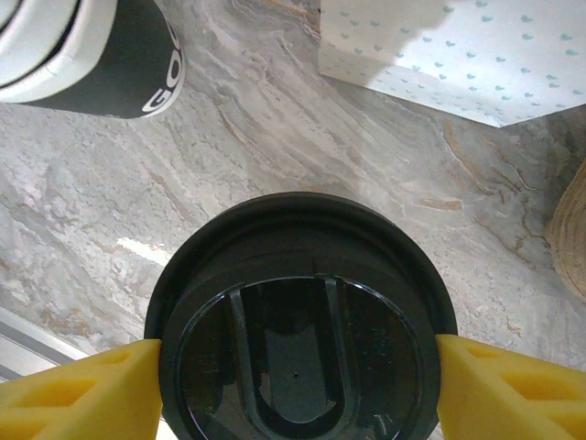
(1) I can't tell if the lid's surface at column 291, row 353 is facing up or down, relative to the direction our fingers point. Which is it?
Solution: up
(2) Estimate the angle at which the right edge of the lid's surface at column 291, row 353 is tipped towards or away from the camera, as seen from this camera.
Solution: towards by 3 degrees
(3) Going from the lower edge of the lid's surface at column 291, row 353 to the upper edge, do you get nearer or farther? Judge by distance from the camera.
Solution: nearer
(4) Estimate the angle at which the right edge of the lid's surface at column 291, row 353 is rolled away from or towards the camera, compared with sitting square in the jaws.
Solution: towards by 2 degrees
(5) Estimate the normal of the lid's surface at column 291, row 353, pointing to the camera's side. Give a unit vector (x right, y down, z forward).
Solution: [-0.04, 0.19, -0.98]
